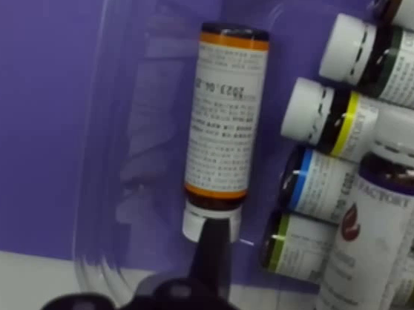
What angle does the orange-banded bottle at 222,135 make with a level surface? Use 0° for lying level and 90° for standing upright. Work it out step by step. Ends: upper 235,24; lower 210,243
Axis, lower to upper (right, down, forward): (0.10, -0.94, -0.31)
Up: (-0.16, 0.25, -0.96)
Result: 3 deg
